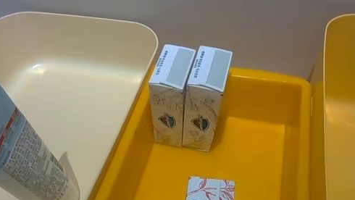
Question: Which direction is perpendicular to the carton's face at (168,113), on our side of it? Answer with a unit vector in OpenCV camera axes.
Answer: (-0.24, 0.69, -0.68)

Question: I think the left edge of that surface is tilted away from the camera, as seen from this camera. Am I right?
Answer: yep

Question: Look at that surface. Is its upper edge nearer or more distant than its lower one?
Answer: nearer

